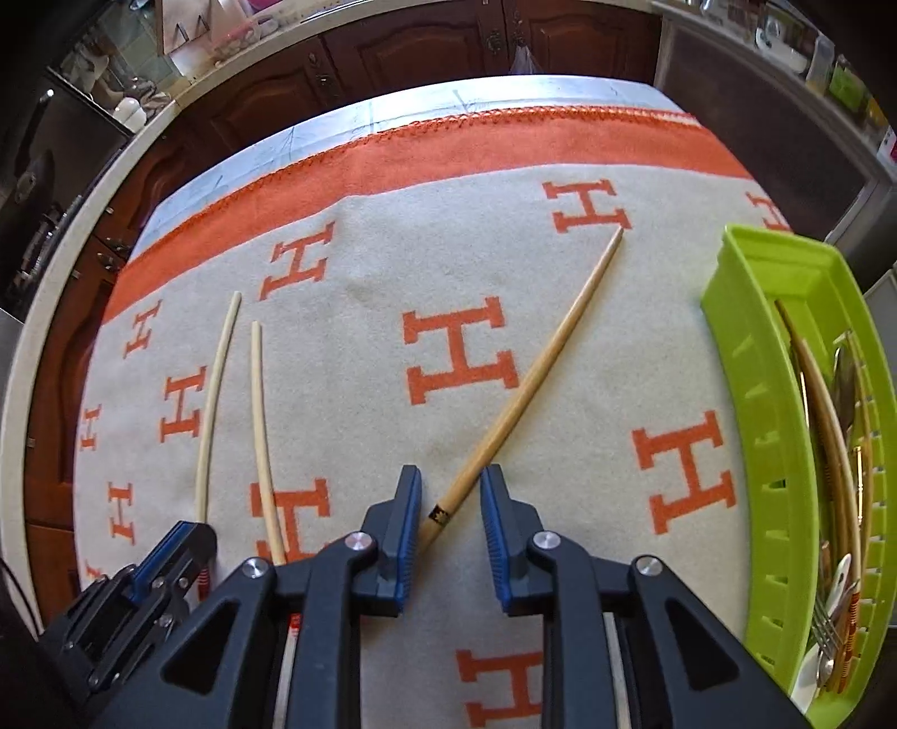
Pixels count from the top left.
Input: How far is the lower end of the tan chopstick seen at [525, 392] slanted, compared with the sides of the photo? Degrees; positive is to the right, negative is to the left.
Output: -33
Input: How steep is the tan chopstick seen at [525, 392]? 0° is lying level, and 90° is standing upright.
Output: 1°.
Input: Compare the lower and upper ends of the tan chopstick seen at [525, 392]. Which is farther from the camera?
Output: The upper end.
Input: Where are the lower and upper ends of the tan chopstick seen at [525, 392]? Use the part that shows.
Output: [414, 549] and [622, 228]
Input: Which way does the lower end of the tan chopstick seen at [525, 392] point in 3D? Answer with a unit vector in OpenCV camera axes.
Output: x=-0.58, y=0.78, z=-0.24
